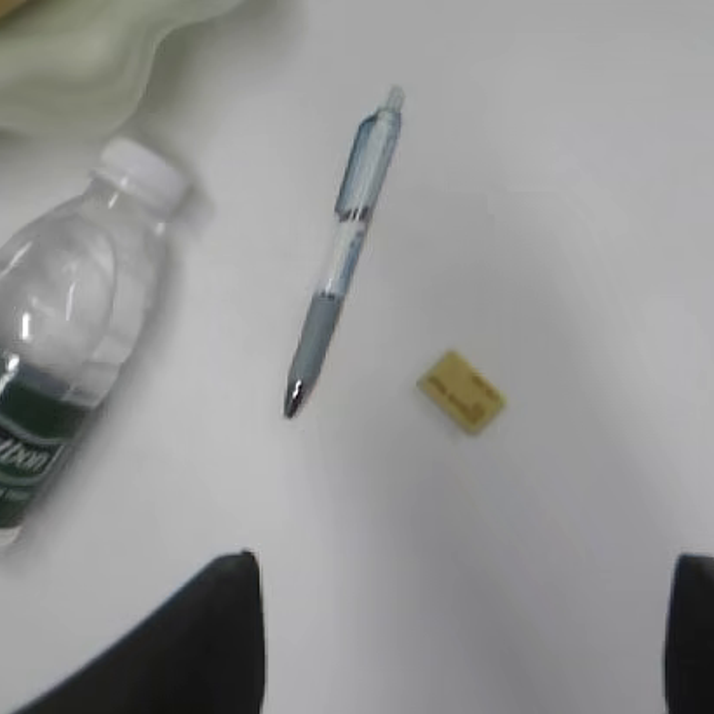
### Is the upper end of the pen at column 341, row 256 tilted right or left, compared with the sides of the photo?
Right.

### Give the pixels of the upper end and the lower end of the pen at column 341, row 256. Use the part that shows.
column 392, row 85 and column 292, row 418

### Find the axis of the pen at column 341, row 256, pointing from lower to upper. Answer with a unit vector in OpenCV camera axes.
x=0.29, y=-0.96, z=0.01

